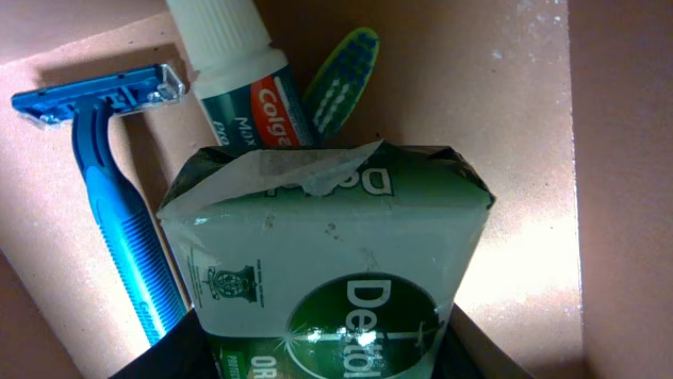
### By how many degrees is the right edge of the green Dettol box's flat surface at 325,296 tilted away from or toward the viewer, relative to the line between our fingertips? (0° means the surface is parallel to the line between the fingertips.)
1 deg away from the viewer

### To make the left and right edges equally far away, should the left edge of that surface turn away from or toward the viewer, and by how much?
turn it 1 deg away from the viewer

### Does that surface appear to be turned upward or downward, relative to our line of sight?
downward

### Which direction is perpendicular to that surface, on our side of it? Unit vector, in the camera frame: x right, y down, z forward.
(0.04, 0.39, -0.92)

